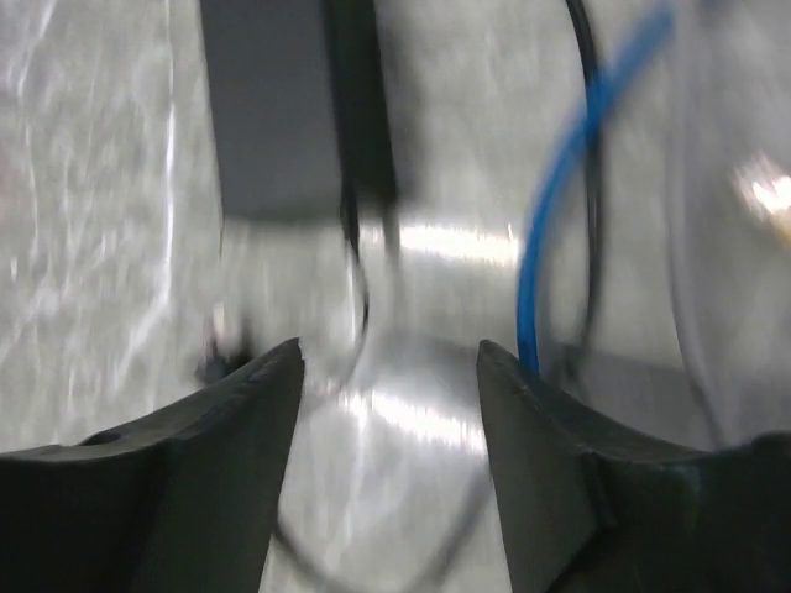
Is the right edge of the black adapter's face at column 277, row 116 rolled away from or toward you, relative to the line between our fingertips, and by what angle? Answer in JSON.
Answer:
{"direction": "toward", "degrees": 24}
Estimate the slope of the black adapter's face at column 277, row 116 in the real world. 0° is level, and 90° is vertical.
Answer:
2°.
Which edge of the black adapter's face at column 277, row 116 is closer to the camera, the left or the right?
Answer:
The right edge.
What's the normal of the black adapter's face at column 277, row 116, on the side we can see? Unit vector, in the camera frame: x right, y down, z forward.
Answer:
[-0.44, 0.04, -0.90]
